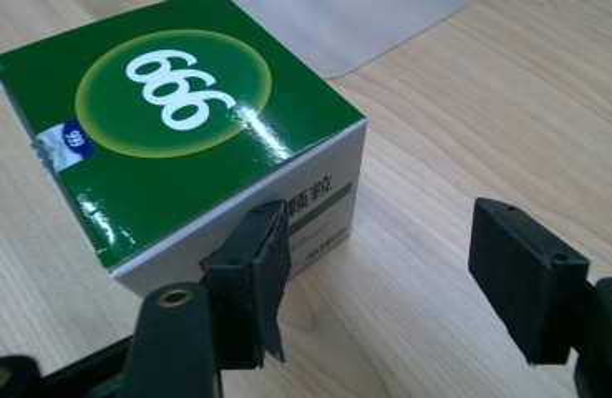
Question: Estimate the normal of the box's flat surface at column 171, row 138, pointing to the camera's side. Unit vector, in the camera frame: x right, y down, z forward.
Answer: (-0.02, -0.47, -0.88)

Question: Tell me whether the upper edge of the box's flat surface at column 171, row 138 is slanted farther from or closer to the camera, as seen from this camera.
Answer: Farther

